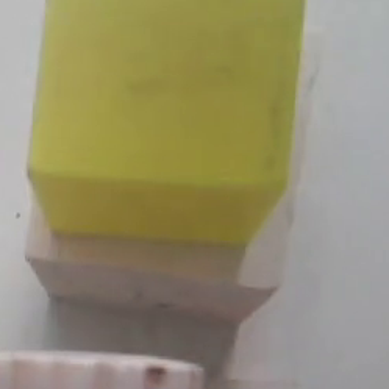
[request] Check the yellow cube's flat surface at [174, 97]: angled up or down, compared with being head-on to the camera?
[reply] Up
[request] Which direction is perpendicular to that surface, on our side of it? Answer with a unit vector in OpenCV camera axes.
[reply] [0.05, -0.22, -0.97]
